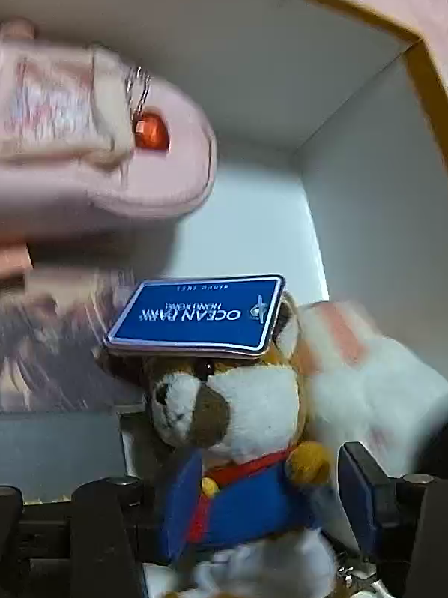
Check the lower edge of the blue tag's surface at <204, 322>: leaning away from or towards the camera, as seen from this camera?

Towards

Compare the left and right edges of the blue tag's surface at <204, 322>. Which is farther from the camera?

Left

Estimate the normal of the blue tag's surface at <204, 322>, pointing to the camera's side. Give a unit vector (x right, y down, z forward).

[-0.28, -0.68, -0.67]

